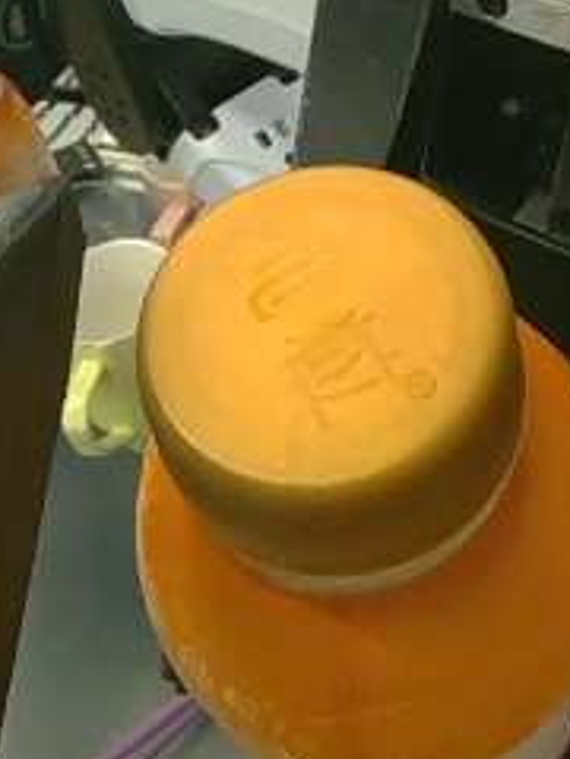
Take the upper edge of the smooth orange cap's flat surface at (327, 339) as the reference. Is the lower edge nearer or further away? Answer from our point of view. Nearer
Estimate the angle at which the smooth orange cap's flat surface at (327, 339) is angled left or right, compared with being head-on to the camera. Left by 10 degrees
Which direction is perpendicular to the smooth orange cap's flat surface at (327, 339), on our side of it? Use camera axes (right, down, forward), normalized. [-0.18, -0.39, -0.90]
